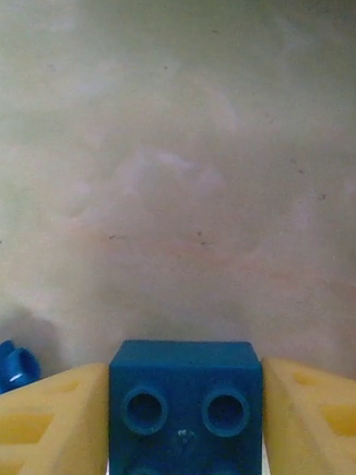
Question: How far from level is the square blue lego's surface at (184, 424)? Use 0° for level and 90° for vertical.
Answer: 1°

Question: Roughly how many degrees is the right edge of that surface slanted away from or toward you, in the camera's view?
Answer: 1° toward me

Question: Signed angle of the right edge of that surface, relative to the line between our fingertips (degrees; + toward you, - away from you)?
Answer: 1

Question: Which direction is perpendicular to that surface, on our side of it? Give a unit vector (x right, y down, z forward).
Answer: (-0.04, 0.02, -1.00)

